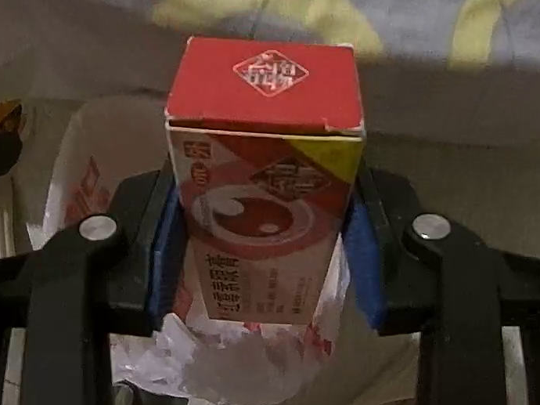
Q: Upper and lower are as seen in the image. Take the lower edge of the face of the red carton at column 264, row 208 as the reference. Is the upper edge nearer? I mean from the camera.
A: yep
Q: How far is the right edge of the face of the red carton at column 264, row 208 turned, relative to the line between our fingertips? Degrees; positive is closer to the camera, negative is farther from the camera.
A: 4
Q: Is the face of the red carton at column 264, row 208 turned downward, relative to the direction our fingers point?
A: yep
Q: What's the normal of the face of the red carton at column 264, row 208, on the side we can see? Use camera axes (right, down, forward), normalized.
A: x=-0.06, y=0.81, z=-0.59
